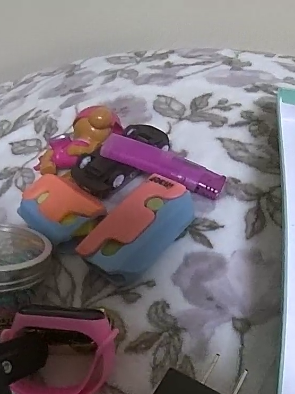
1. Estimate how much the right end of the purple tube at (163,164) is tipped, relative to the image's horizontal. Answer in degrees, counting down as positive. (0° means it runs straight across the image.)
21
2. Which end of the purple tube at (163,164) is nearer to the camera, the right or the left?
The right end
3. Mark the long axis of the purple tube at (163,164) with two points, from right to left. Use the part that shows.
(222,189) and (102,143)
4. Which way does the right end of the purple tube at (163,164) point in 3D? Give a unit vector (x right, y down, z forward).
(0.91, 0.39, -0.14)
